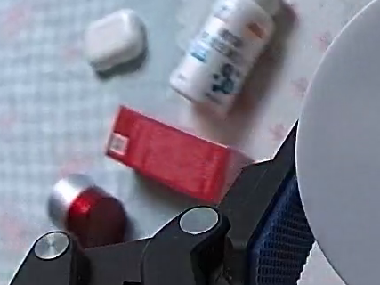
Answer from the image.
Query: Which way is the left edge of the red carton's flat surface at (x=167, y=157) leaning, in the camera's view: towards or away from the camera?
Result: Away from the camera.
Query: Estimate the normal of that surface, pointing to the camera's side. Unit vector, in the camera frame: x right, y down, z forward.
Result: (-0.49, -0.17, -0.86)
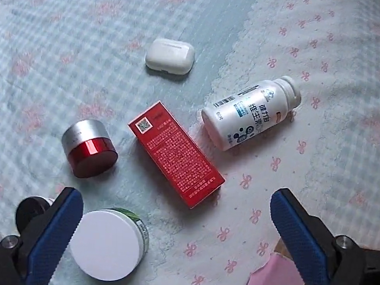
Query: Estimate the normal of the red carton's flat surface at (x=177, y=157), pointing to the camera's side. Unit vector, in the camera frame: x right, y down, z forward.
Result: (-0.06, -0.21, -0.98)
